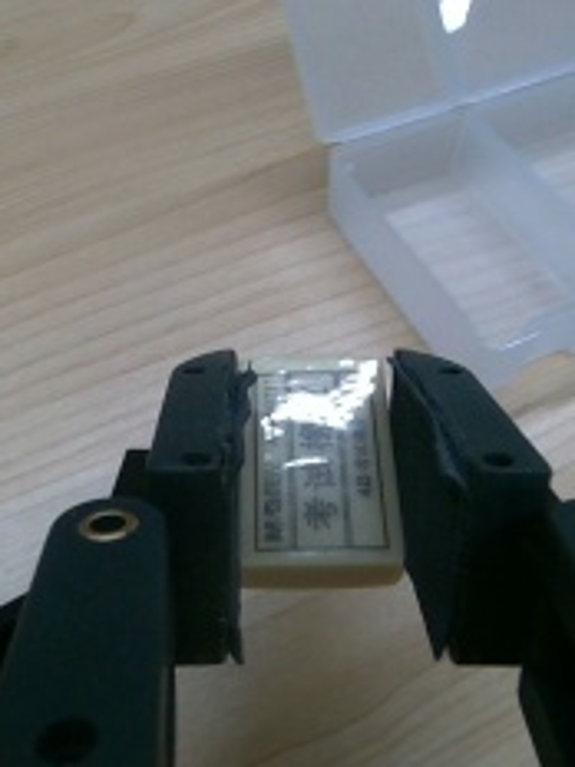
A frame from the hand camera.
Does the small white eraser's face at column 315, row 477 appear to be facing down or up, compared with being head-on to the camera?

Up.

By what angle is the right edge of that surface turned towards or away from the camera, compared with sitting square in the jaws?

2° away.

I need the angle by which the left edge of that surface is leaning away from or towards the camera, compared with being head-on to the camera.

7° towards.

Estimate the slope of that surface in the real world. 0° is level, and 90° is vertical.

4°.

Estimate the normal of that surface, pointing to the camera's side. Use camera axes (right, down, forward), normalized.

x=0.08, y=-0.59, z=-0.80

